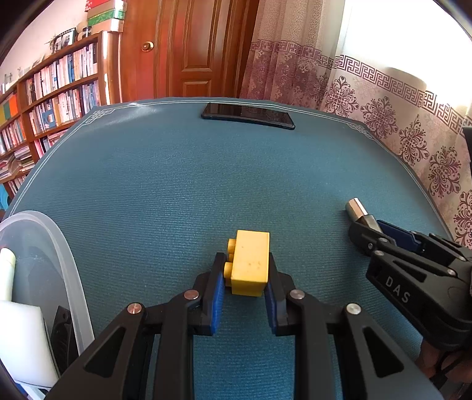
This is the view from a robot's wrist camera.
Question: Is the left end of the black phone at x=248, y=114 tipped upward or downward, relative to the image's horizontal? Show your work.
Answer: Ends: left x=201, y=110; right x=295, y=123
Result: Up.

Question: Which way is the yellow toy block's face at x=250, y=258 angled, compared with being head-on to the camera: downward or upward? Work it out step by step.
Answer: Normal (right, down, forward): x=0.01, y=-0.69, z=-0.73
Result: Up.

